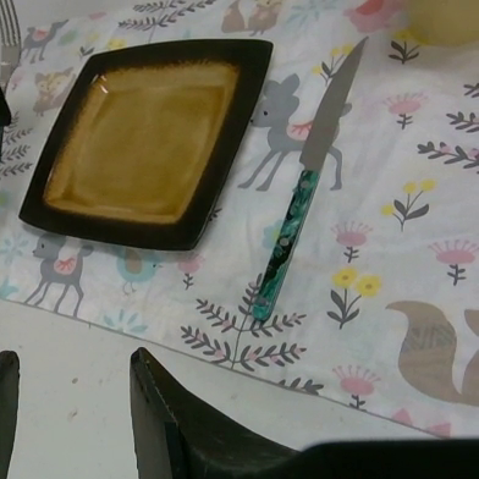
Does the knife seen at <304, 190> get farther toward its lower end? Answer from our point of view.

No

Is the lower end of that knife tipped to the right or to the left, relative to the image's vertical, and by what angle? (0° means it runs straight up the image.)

19 degrees to the left

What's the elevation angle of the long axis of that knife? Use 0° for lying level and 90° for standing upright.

1 degree

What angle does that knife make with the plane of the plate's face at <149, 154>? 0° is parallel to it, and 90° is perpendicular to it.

1 degree

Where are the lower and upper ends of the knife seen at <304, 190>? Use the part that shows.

<259, 320> and <356, 35>

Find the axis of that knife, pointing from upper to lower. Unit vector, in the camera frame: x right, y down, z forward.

(-0.30, 0.88, -0.37)

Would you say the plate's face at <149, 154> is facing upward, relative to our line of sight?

Yes

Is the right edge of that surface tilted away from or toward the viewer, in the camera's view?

Toward the viewer

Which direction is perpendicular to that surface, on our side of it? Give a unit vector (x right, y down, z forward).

(-0.27, -0.43, -0.86)

